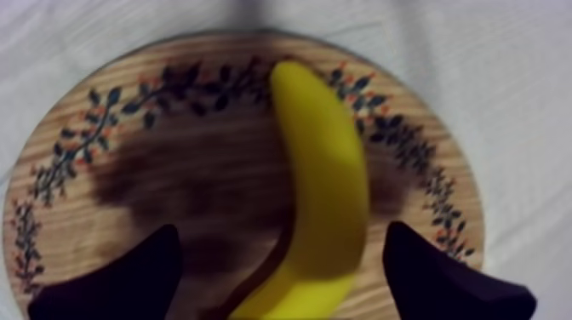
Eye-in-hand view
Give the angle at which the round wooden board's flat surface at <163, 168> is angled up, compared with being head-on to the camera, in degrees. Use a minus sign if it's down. -23
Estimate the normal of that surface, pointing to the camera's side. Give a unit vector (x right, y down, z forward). x=0.16, y=0.36, z=-0.92
